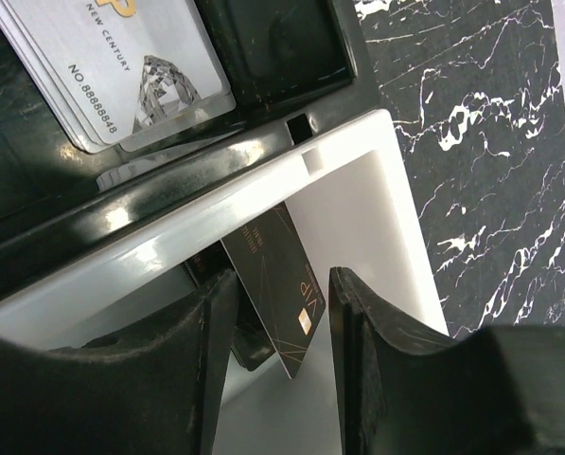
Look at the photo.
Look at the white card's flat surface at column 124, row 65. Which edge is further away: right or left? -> The right edge
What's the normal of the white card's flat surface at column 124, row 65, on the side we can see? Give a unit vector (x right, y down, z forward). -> x=0.52, y=0.10, z=-0.85
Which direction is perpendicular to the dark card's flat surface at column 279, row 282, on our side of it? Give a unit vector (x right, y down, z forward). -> x=0.74, y=-0.01, z=-0.68
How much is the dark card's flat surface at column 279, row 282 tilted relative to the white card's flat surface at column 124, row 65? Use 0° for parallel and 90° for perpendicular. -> 17°
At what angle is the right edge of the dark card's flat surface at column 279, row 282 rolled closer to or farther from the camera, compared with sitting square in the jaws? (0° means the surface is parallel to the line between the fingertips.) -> Farther from the camera by 49°
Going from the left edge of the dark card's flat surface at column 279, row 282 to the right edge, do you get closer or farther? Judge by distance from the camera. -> Farther
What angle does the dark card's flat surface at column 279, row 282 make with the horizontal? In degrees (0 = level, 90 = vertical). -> 16°
